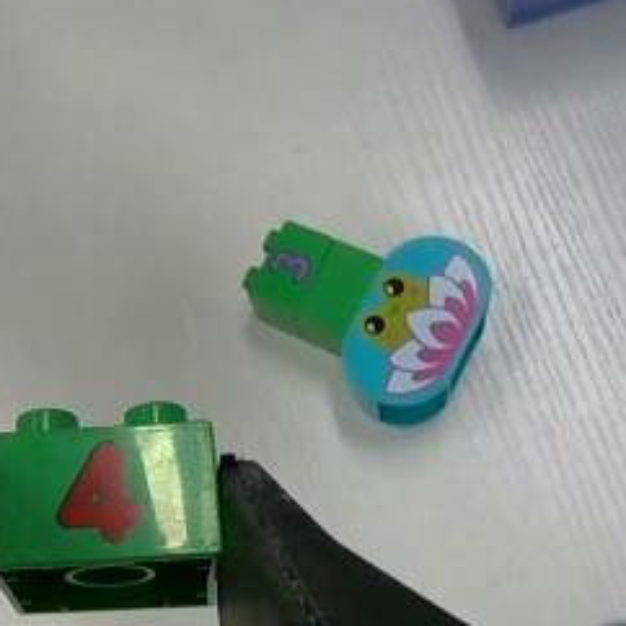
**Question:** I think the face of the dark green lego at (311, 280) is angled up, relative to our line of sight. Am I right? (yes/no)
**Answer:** yes

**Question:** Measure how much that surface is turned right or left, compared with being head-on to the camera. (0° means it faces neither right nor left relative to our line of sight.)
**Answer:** left by 7 degrees

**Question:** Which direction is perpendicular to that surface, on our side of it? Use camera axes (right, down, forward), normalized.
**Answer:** [-0.11, -0.31, -0.94]

